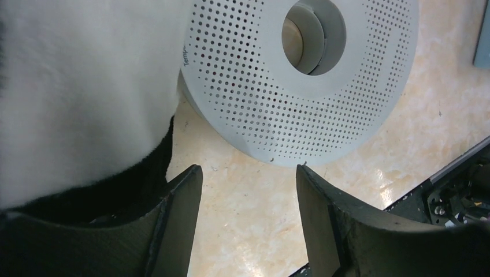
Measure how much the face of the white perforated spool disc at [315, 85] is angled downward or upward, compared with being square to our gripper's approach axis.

35 degrees upward

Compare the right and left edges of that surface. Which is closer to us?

The left edge

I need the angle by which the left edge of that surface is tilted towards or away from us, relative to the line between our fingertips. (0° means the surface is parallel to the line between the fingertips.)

19 degrees towards us

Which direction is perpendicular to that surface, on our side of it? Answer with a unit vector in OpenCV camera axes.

[0.31, 0.24, -0.92]

